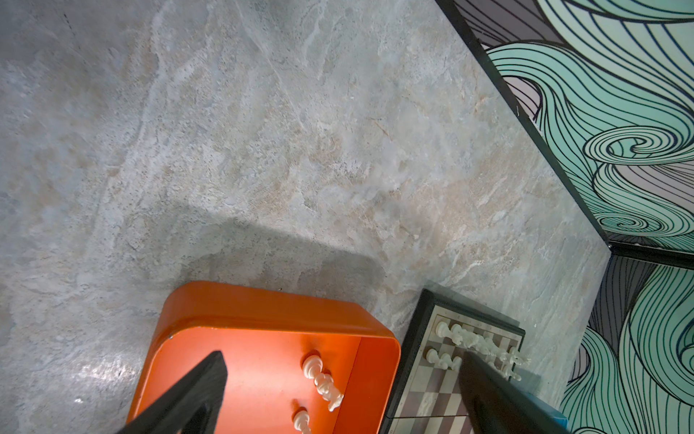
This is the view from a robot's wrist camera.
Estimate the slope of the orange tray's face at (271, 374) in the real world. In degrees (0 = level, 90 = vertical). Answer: 0°
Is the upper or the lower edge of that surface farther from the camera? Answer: lower
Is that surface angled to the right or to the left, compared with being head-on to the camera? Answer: right
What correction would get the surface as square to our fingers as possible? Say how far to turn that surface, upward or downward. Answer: turn it 16° down
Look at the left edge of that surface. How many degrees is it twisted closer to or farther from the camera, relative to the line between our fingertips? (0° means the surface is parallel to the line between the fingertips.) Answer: 29° closer
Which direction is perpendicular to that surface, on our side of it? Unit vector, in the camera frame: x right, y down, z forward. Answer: x=0.51, y=0.14, z=-0.85
